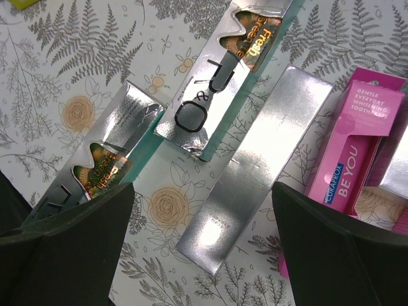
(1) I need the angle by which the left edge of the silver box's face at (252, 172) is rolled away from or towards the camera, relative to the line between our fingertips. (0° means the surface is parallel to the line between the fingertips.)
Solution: 12 degrees away
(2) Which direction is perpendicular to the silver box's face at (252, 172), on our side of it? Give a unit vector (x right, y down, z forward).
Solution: (-0.21, -0.11, -0.97)
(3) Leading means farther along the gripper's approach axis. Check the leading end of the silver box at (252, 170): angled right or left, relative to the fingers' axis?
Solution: right
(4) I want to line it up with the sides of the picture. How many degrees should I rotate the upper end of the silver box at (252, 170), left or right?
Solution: turn it 32 degrees left
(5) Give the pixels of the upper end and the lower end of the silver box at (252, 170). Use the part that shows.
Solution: (311, 74) and (195, 263)
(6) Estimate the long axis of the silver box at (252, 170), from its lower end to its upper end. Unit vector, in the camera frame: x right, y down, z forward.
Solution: (0.52, -0.85, -0.01)
